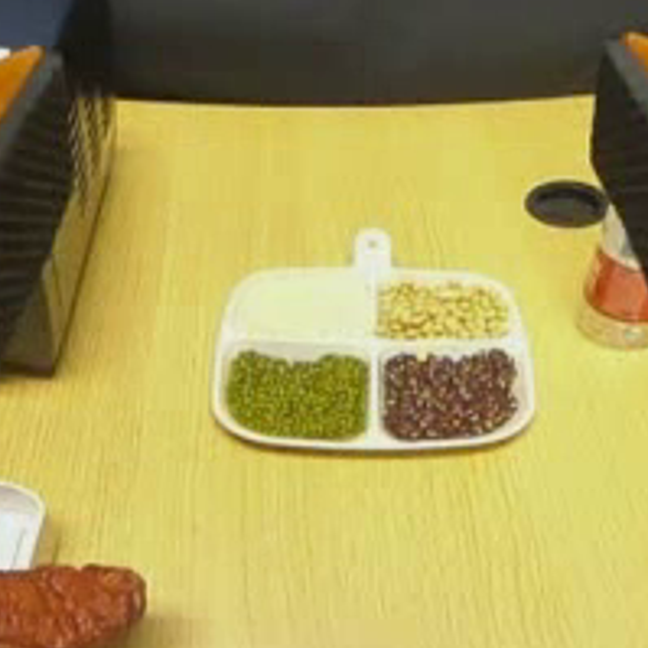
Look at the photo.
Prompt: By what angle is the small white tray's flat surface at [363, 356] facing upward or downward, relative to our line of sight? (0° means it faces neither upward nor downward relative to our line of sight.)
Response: 35° up.

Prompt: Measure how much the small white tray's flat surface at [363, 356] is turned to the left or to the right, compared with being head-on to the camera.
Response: 2° right.

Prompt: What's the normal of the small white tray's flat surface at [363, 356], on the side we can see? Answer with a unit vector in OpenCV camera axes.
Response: x=0.00, y=-0.60, z=-0.80

